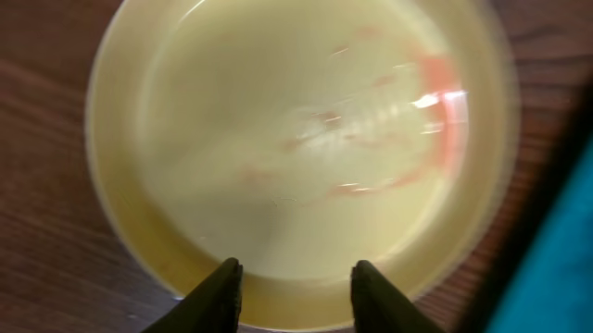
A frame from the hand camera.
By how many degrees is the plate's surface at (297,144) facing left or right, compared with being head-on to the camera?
right by 4°
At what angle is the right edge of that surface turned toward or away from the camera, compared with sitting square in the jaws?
away from the camera by 4°
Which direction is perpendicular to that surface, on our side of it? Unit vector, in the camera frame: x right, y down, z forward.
(0.06, 0.18, -0.98)
